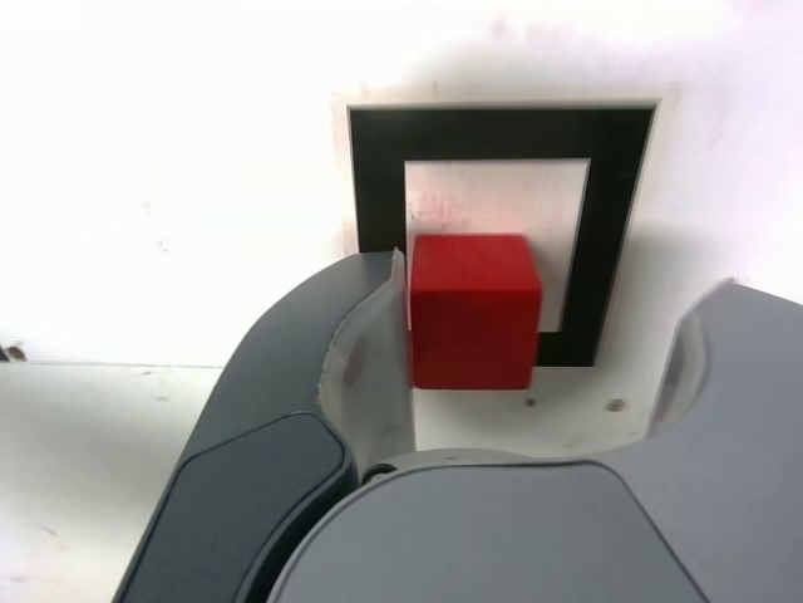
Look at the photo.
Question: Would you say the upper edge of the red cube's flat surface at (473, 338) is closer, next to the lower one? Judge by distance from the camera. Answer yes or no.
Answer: Yes.

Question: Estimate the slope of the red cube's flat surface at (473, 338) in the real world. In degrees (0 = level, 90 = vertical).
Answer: 6°.

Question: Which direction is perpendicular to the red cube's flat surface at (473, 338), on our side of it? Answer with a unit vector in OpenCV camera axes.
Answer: (-0.05, 0.45, -0.89)

